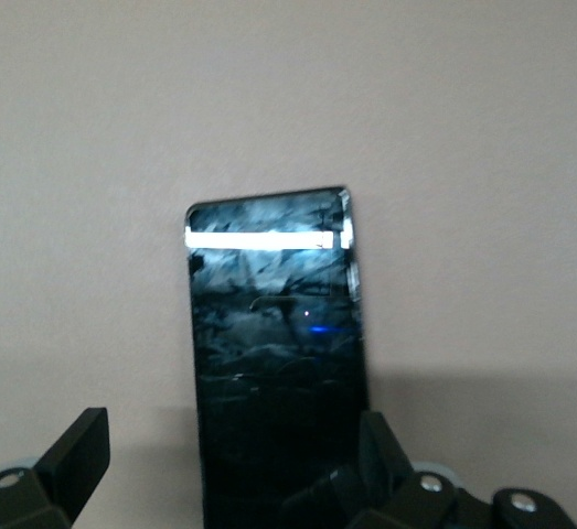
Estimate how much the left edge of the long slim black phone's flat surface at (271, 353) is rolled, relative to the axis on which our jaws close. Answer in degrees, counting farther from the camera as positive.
8

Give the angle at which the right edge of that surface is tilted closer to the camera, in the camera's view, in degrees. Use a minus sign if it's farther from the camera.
7

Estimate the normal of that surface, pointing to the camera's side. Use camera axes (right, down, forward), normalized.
x=-0.09, y=-0.08, z=-0.99

